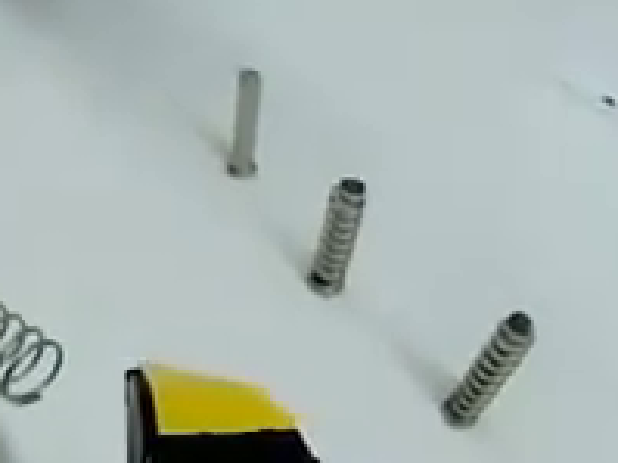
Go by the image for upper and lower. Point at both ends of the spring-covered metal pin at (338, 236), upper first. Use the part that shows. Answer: (353, 178) and (321, 295)
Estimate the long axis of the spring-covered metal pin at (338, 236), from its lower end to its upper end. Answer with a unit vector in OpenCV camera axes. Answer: (0.15, -0.69, -0.70)
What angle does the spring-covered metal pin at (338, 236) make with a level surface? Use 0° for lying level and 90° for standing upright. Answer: 89°
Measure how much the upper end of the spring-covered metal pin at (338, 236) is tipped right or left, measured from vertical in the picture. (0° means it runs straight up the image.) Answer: 15° right
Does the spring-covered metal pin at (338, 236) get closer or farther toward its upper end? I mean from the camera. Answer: Closer
